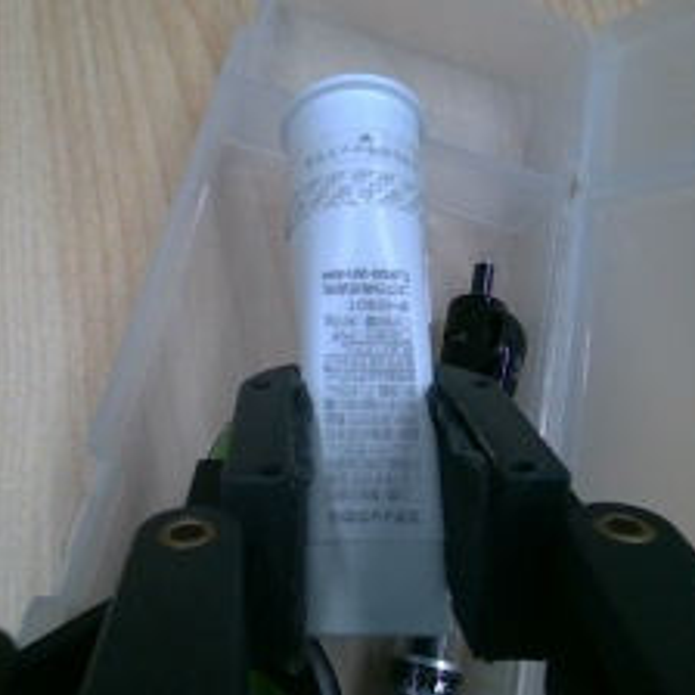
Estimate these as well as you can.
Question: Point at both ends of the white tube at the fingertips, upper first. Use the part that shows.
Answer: <346, 75> and <385, 635>

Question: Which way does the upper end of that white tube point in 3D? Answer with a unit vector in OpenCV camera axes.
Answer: x=-0.06, y=-0.95, z=0.31

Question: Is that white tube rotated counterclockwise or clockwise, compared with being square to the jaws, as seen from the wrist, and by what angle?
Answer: 3° counterclockwise

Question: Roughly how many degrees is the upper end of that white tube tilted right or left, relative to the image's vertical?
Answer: 4° left

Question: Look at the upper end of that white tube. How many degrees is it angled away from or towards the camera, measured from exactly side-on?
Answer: 20° away

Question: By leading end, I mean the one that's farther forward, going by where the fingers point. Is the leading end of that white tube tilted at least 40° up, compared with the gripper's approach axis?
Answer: yes

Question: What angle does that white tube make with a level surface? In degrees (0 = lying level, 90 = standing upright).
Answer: 1°

